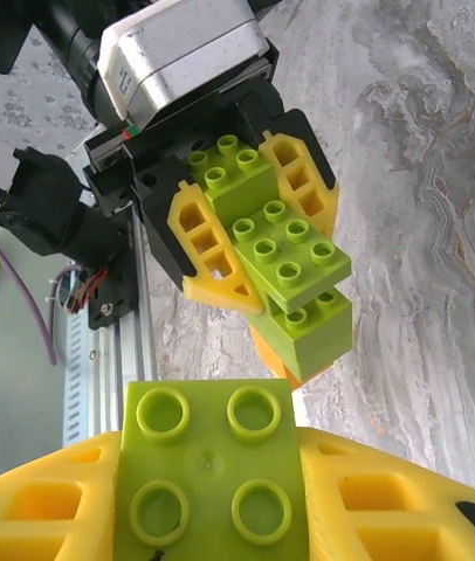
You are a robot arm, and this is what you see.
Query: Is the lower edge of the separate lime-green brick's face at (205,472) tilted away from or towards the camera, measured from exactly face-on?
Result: towards
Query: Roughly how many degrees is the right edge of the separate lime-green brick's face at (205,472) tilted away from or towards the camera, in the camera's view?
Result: towards by 3 degrees
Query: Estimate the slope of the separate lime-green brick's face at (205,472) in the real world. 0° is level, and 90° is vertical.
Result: 36 degrees
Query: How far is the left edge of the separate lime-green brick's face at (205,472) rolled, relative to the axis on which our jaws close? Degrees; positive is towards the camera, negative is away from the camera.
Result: -2
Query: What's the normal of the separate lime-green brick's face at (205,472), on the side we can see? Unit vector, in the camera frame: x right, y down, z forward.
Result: (0.00, -0.59, -0.81)
